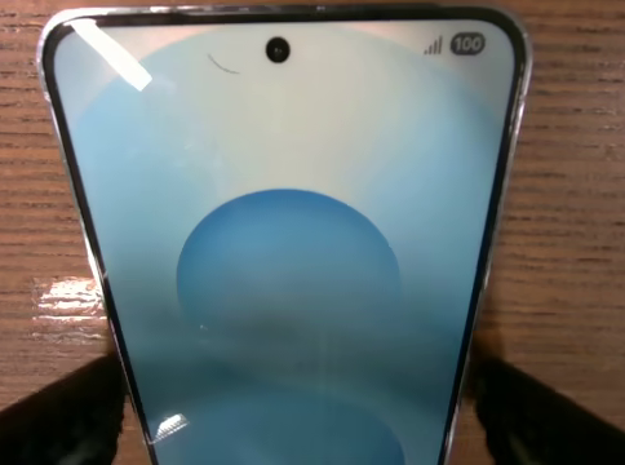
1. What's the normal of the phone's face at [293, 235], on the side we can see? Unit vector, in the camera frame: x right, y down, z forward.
x=0.01, y=0.44, z=-0.90
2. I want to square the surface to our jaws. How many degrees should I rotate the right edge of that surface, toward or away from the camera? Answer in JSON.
{"turn": "none", "degrees": 0}
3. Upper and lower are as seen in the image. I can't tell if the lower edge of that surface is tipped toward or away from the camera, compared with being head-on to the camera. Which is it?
away
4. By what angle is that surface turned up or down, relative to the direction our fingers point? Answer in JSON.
{"direction": "none", "degrees": 0}
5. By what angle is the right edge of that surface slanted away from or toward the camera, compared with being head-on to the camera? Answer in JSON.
{"direction": "toward", "degrees": 2}
